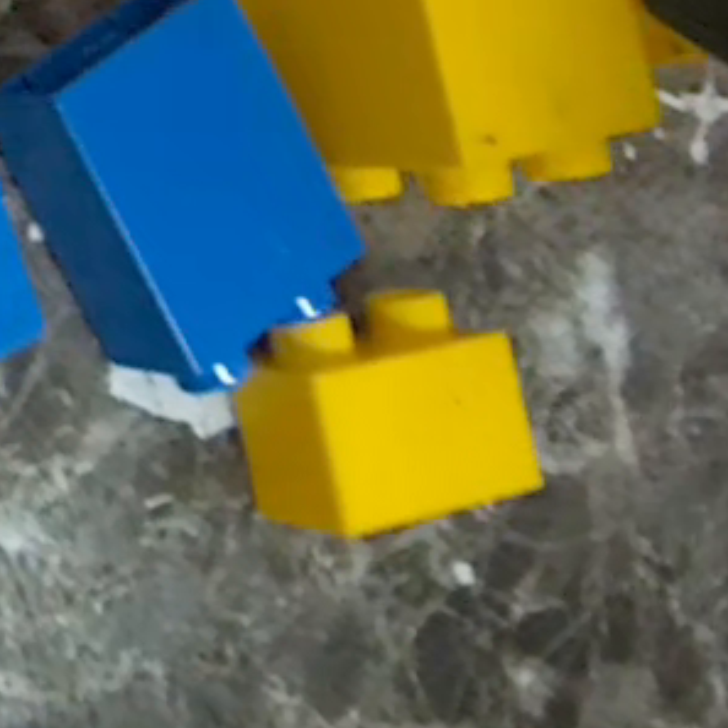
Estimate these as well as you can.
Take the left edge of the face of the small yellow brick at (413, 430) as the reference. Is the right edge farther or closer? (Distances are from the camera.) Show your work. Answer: Normal (right, down, forward): [0.69, 0.03, -0.72]
Result: farther
